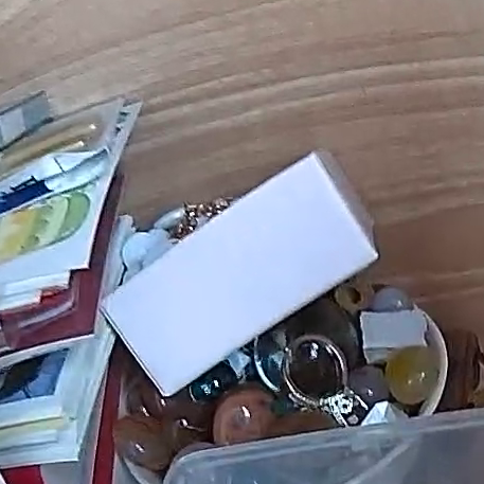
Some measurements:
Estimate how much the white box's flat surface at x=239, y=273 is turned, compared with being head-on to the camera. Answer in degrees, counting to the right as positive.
-7
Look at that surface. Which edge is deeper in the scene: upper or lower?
lower
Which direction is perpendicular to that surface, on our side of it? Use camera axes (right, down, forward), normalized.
(-0.12, 0.22, -0.97)
